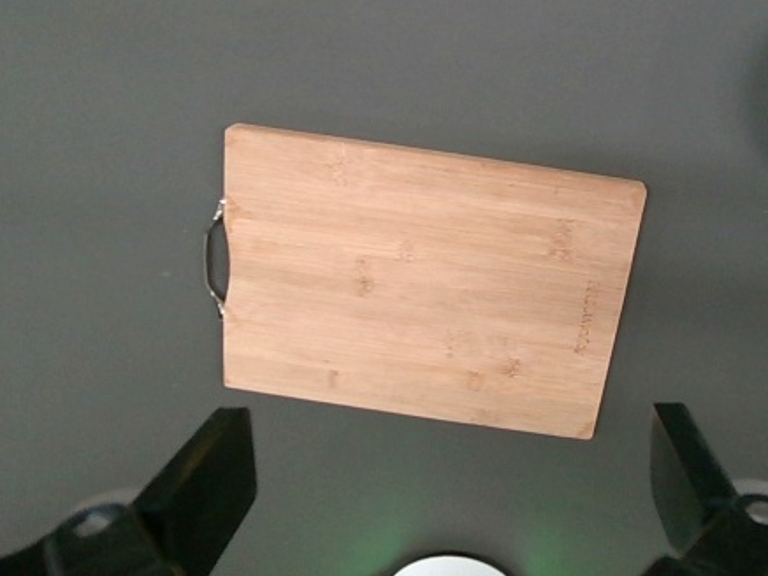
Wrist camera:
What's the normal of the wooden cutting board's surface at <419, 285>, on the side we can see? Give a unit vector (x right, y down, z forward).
[-0.20, 0.43, -0.88]

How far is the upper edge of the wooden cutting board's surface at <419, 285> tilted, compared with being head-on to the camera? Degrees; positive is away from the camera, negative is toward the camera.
-26

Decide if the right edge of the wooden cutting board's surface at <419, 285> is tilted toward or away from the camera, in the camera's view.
Toward

